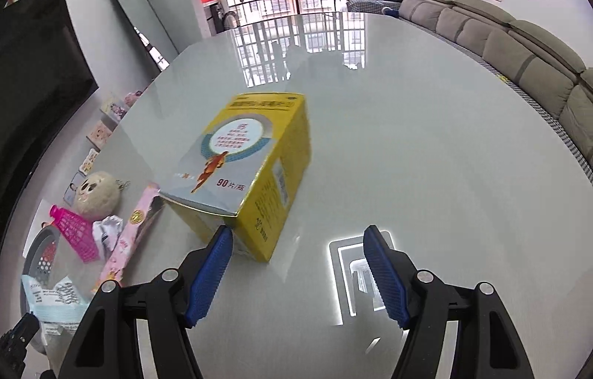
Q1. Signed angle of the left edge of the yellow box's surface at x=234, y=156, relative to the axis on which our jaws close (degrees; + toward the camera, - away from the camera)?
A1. -6

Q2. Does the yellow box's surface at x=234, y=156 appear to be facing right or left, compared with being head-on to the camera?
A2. Left.

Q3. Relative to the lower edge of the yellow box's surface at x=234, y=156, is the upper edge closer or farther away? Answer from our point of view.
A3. Farther away.

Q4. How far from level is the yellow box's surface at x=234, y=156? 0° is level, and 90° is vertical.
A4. 2°.

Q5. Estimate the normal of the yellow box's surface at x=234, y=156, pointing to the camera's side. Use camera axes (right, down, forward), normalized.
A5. x=-0.10, y=-0.60, z=-0.79

